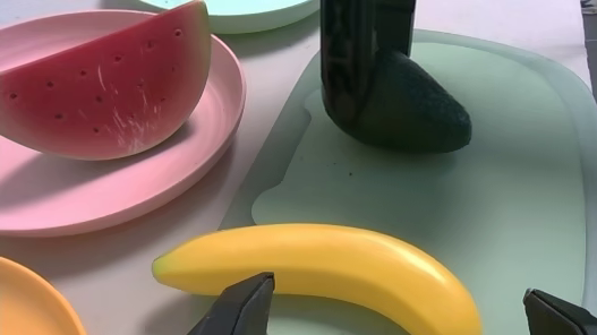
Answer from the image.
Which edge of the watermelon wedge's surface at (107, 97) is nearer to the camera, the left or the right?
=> The left edge
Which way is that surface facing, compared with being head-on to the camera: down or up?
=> Down
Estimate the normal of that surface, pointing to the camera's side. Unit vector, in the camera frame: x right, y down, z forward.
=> (0.48, 0.39, -0.78)
